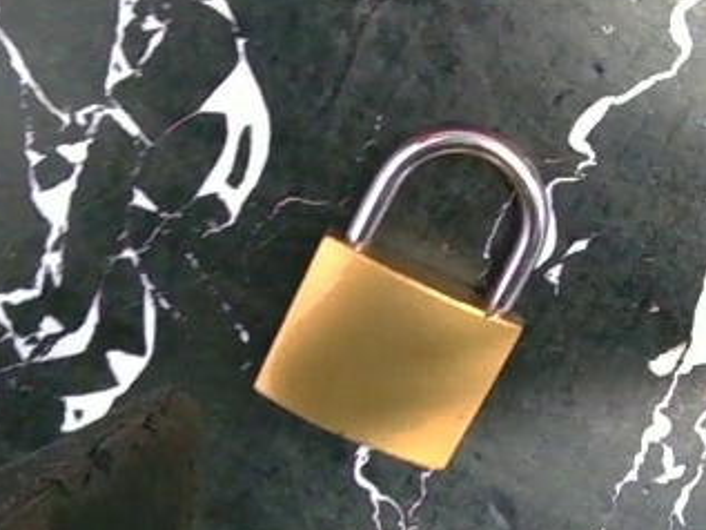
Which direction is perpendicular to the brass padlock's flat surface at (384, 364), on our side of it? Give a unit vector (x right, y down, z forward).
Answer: [-0.11, 0.28, -0.95]
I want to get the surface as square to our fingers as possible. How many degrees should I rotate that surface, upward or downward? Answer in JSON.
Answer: {"turn": "down", "degrees": 32}
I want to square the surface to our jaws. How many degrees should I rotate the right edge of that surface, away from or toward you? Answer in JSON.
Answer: {"turn": "toward", "degrees": 2}
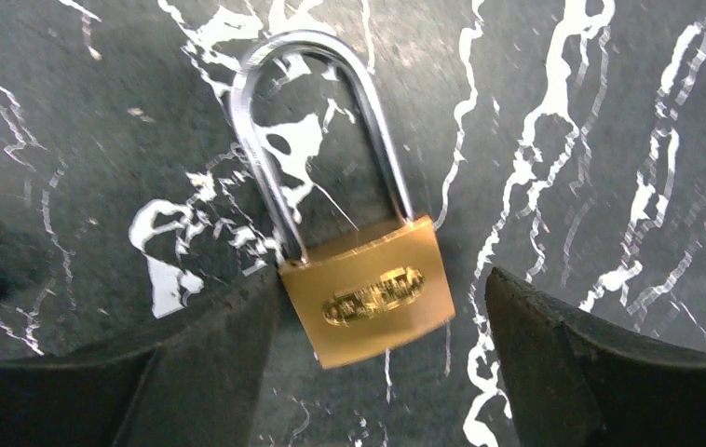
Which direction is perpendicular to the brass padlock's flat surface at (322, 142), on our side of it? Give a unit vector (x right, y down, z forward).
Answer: [0.16, 0.34, -0.93]
